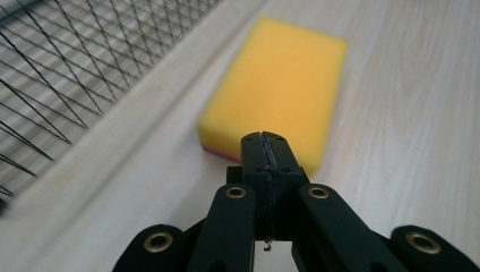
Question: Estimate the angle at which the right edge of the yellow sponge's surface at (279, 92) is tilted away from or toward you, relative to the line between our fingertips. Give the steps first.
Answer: Normal (right, down, forward): (0.05, -0.48, -0.88)
Line between the fingertips: (1.00, 0.00, 0.00)
Result: Away from me by 3 deg.

